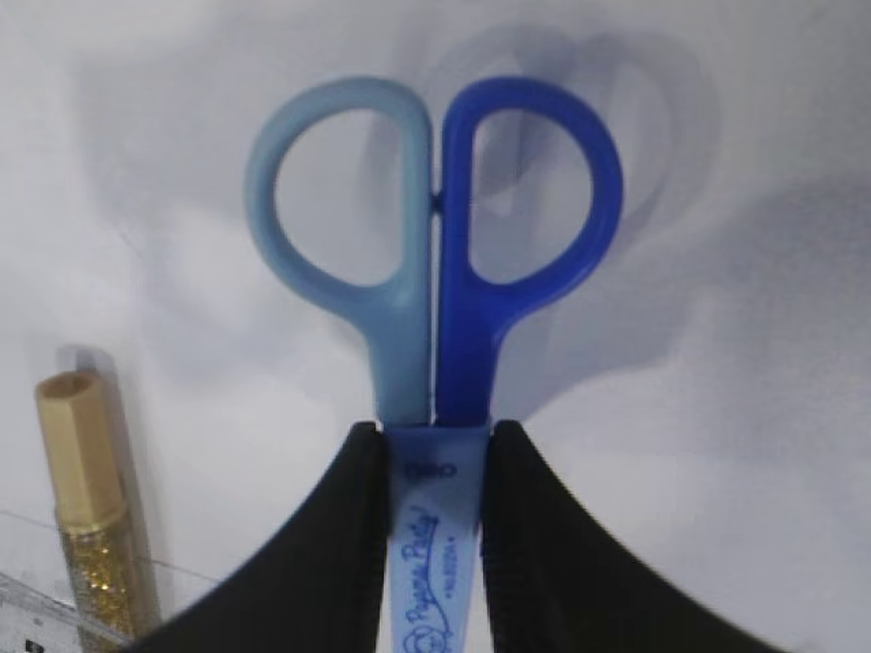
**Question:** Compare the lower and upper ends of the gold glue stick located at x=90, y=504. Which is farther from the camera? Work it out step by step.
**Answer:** Ends: upper x=63, y=373; lower x=119, y=643
Axis, lower to upper (right, down, forward): (0.05, -0.89, -0.45)
Result: lower

